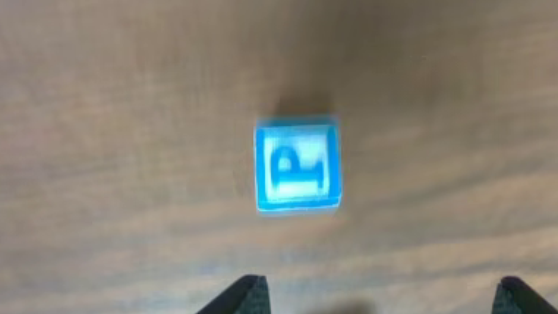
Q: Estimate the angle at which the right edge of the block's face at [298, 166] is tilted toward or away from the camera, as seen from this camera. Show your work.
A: Normal (right, down, forward): [-0.10, -0.07, -0.99]
Result: 3 deg toward
